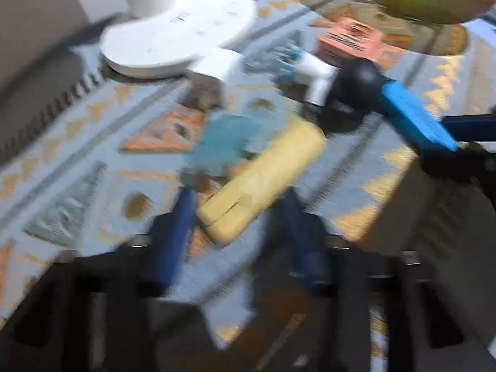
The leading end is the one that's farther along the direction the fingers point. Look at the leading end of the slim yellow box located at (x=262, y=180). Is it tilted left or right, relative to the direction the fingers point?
Right.
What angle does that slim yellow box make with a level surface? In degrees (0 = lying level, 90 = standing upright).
1°.
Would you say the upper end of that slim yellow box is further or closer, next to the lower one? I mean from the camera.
Further.
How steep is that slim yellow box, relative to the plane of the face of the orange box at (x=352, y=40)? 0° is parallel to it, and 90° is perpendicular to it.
2°.
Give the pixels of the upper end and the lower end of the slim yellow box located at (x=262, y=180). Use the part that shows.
(x=316, y=124) and (x=206, y=234)
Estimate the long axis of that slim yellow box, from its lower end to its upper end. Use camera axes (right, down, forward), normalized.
[0.69, -0.68, 0.23]
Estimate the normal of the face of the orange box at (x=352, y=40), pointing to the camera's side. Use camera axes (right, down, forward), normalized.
[-0.04, -0.39, -0.92]
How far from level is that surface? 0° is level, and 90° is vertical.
0°.
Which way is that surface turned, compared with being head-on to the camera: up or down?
Up.
